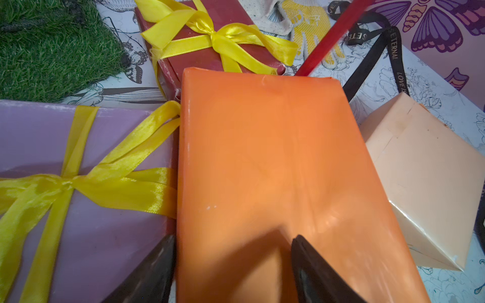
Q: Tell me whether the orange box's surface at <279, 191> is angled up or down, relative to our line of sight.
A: up
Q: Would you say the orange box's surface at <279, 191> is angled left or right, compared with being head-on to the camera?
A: right
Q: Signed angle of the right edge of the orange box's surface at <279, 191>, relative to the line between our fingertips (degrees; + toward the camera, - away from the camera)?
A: -10
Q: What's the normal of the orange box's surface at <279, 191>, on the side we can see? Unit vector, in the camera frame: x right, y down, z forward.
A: x=0.22, y=-0.37, z=-0.90
